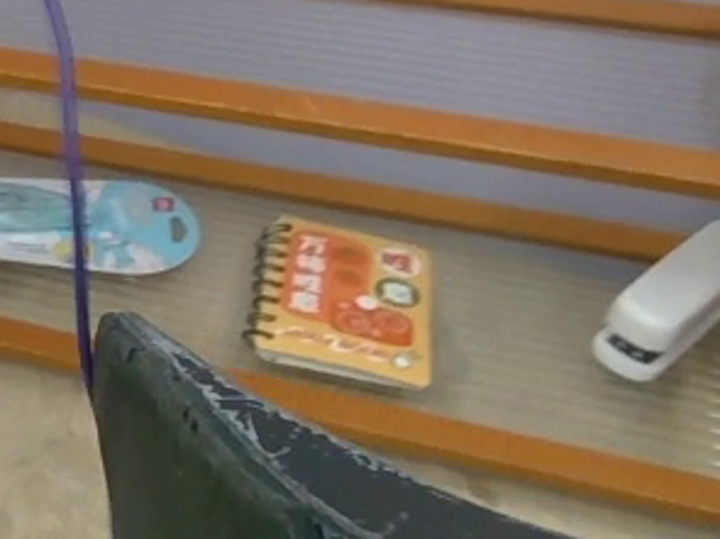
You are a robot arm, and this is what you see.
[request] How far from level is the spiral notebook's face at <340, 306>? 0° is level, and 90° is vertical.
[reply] 5 deg
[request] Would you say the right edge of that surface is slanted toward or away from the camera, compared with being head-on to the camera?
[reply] away from the camera
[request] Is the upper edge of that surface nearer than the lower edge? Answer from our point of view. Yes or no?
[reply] no
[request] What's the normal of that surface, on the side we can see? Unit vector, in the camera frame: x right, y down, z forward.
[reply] [0.23, -0.74, -0.63]
